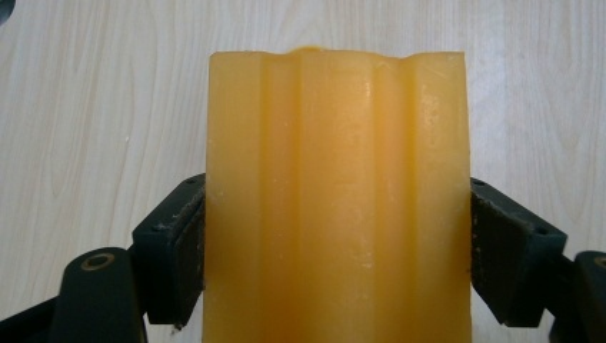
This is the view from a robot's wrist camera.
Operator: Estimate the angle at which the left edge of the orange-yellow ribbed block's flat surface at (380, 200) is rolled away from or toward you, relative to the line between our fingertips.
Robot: toward by 5°
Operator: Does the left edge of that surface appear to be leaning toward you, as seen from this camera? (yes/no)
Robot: yes
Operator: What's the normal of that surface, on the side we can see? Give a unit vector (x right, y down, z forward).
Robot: (0.09, -0.04, -1.00)
